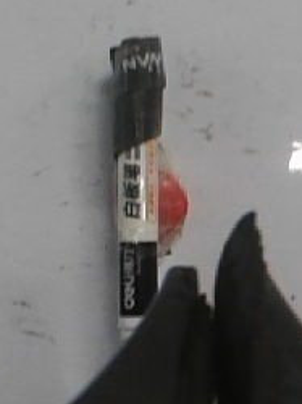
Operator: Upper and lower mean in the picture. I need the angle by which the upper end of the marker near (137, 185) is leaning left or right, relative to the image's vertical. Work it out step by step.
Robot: Ends: upper (138, 37); lower (136, 336)
Result: 0 deg
